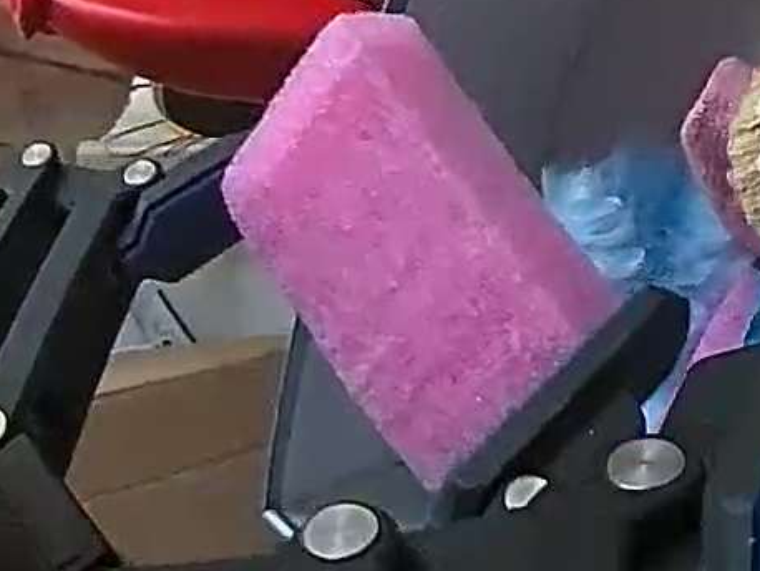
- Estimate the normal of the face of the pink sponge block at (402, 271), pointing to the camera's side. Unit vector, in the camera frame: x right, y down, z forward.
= [-0.59, 0.20, -0.79]
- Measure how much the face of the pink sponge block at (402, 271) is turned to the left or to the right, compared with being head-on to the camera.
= Left by 35 deg
